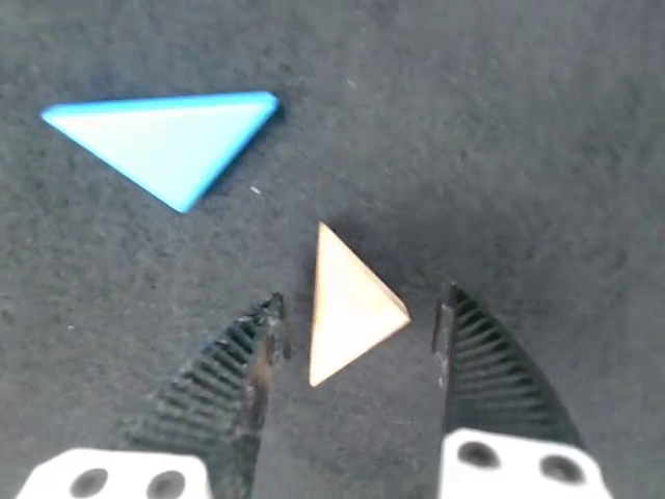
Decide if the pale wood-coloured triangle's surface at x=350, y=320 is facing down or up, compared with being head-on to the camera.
down
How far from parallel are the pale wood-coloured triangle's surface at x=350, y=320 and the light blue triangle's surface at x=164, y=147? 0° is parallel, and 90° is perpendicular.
4 degrees
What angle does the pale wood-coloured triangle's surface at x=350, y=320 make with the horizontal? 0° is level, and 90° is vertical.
5 degrees
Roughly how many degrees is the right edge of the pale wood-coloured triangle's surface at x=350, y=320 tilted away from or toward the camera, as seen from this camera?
0 degrees
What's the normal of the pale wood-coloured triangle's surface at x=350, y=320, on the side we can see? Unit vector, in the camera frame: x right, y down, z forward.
(-0.04, 0.36, -0.93)
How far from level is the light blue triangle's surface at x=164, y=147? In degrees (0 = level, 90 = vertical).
1 degree
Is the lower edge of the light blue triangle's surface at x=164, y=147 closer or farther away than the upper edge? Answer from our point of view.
farther away
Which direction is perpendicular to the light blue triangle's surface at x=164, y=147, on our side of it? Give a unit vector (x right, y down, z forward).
(0.02, 0.40, -0.91)
